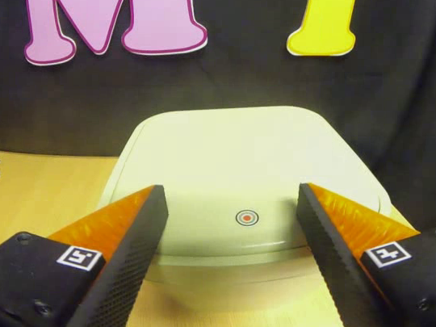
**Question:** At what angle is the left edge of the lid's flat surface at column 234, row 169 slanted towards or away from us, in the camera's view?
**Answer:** Away by 2 degrees.

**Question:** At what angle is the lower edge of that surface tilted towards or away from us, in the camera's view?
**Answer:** Towards by 48 degrees.

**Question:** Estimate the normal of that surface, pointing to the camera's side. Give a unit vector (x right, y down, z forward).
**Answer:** (-0.05, -0.76, -0.65)

